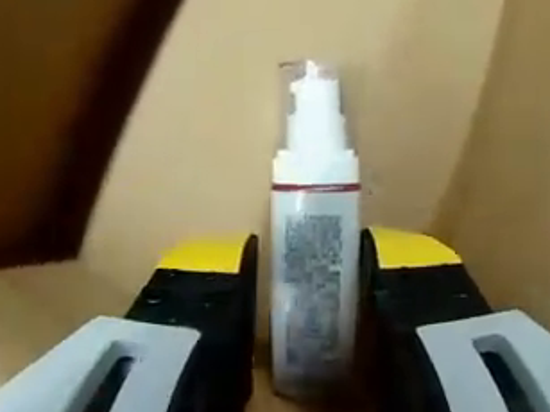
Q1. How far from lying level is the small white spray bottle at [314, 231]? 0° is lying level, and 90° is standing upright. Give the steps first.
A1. Ends: upper [312, 61]; lower [313, 397]
Axis, lower to upper (right, down, forward): [0.02, -0.99, 0.11]
Up: [-0.06, 0.17, -0.98]
Result: 16 degrees.

